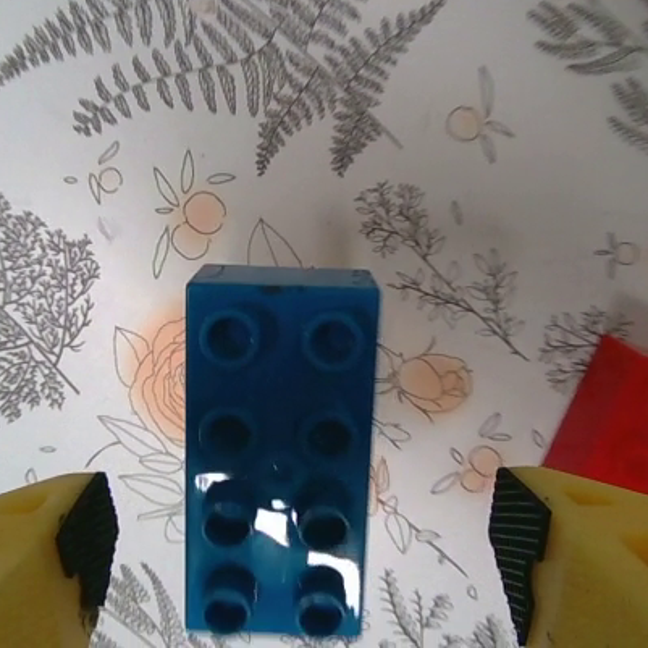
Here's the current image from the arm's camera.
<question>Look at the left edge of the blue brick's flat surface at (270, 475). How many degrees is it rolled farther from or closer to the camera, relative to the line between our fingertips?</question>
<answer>1 degree farther from the camera.</answer>
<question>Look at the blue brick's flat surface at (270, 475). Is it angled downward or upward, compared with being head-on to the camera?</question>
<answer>Downward.</answer>
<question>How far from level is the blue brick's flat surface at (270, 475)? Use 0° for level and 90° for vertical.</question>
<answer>2 degrees.</answer>
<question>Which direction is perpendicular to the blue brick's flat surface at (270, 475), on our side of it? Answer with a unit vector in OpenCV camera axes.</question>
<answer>[0.02, 0.29, -0.96]</answer>
